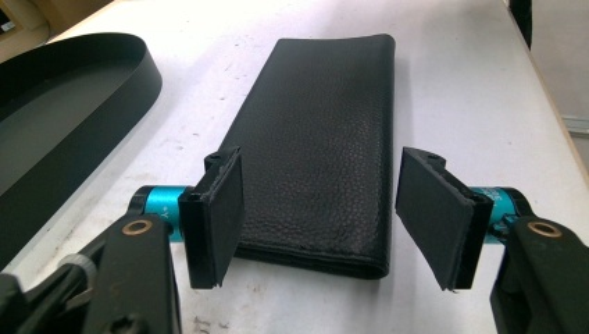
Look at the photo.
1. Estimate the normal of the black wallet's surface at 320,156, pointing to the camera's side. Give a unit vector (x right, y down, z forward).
x=-0.15, y=-0.65, z=-0.75
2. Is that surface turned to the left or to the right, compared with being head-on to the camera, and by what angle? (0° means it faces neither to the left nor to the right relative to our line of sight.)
Left by 7°
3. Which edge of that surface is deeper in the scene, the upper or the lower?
Upper
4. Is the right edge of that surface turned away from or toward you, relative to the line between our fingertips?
Toward
